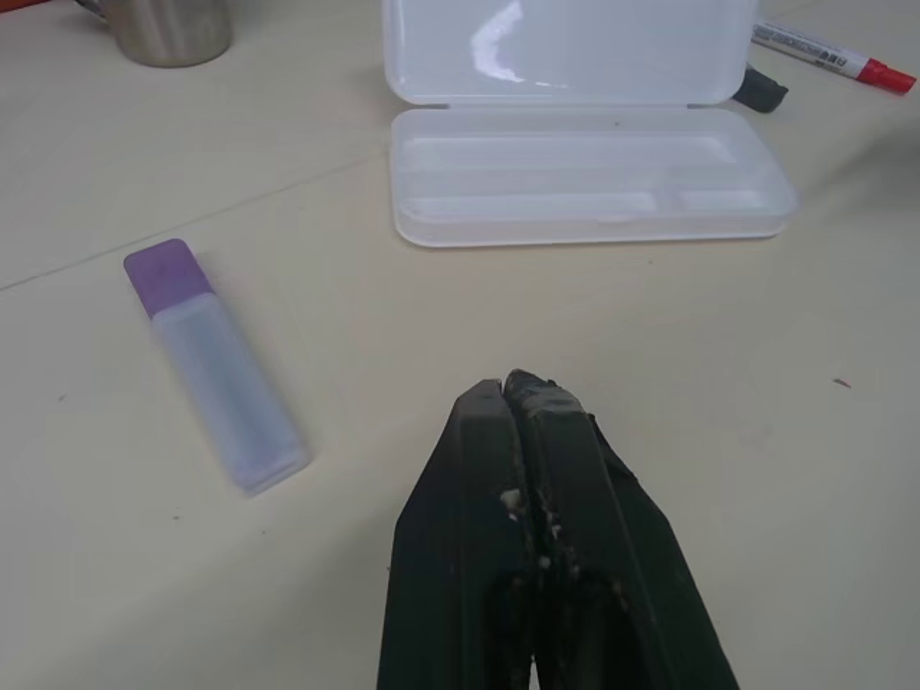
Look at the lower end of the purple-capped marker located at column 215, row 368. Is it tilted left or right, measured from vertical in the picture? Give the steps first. Ends: lower column 276, row 481; upper column 151, row 246
Result: right
